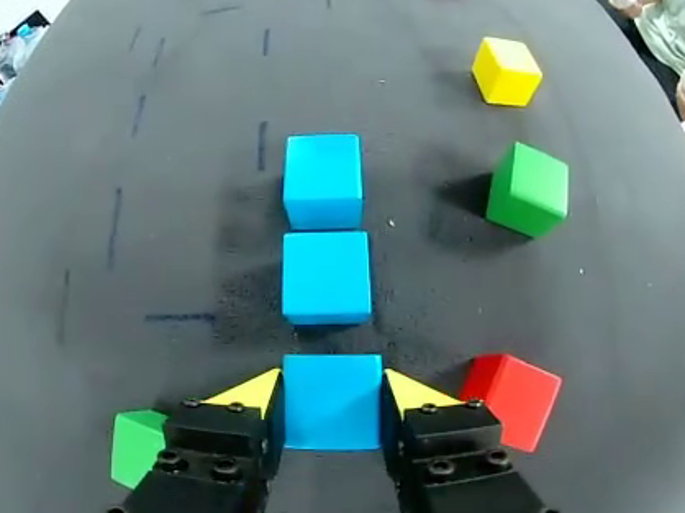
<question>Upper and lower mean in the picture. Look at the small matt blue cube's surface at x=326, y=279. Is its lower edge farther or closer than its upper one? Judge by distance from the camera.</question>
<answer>closer</answer>
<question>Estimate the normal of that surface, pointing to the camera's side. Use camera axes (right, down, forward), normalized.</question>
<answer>x=0.02, y=-0.30, z=-0.95</answer>
